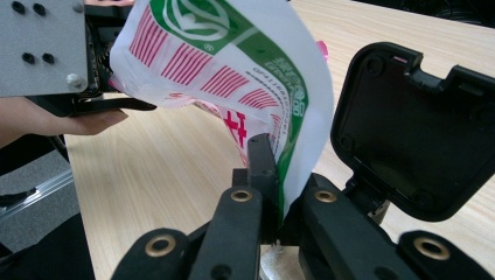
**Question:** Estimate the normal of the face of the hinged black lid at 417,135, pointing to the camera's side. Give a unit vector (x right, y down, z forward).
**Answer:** (-0.87, 0.31, -0.38)

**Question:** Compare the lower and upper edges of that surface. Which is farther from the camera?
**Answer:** lower

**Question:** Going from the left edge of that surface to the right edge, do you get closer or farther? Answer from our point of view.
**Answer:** closer

